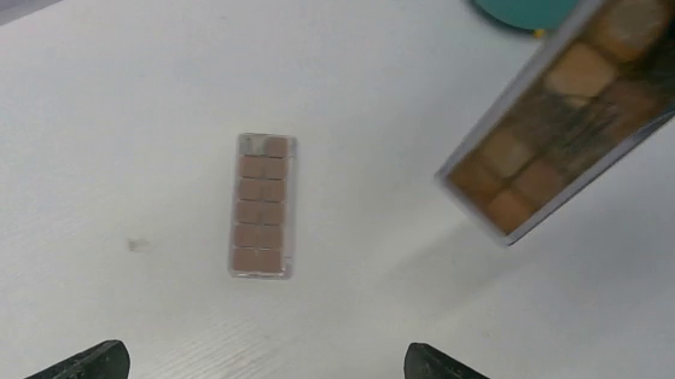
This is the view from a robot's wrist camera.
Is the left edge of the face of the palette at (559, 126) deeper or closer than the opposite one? Deeper
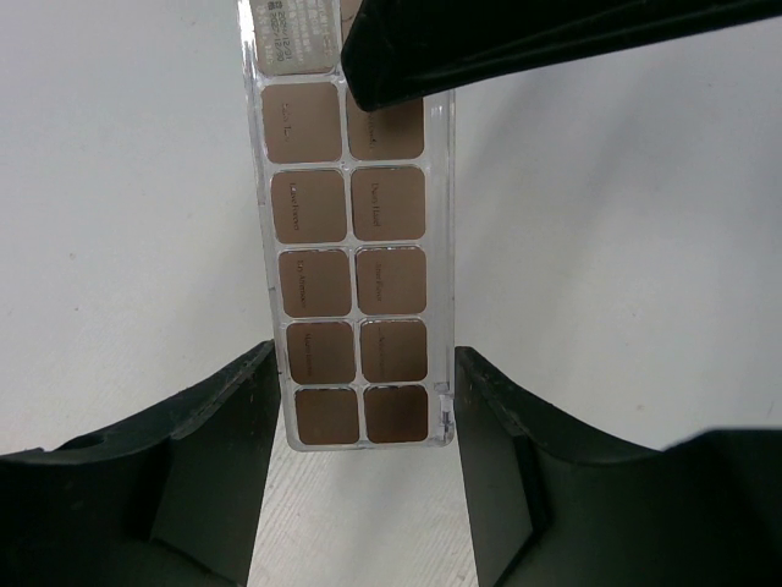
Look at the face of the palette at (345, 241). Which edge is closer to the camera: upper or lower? Upper
